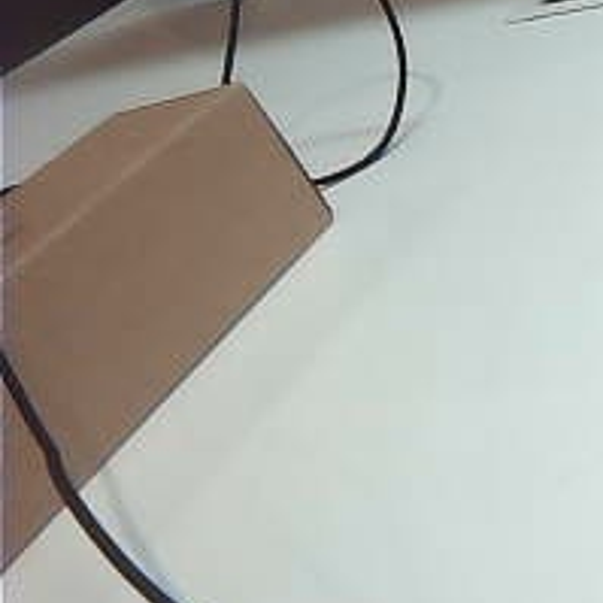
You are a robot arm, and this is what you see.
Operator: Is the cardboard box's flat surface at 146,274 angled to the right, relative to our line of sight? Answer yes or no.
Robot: Yes
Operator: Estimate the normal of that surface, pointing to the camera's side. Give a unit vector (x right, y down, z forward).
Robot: (0.74, -0.13, -0.66)
